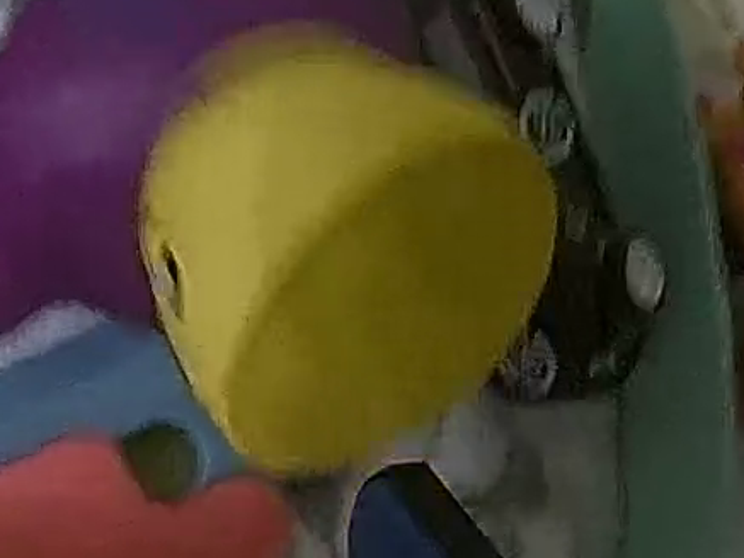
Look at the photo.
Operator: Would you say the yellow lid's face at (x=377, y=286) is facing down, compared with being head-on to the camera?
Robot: yes
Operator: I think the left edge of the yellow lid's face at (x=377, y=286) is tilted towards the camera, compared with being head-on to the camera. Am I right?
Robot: yes
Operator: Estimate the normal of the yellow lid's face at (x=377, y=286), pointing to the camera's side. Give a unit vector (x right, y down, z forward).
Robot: (0.53, 0.51, -0.68)
